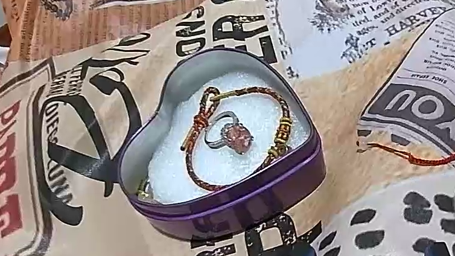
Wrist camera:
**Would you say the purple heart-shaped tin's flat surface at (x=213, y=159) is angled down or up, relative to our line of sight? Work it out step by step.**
Normal (right, down, forward): x=-0.31, y=-0.57, z=-0.76
Result: Up.

